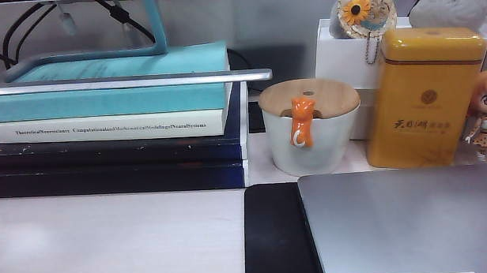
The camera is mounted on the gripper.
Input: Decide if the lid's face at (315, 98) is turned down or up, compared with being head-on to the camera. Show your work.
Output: Normal (right, down, forward): [-0.05, -0.86, -0.51]
Result: up
